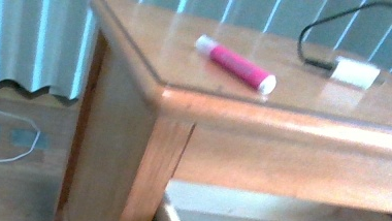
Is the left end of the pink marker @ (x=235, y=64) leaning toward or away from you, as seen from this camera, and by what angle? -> 52 degrees away
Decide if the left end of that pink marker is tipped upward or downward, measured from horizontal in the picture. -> up
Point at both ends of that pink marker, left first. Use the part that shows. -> (x=197, y=39) and (x=273, y=88)
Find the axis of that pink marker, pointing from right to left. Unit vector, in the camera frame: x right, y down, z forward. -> [-0.46, -0.42, 0.78]
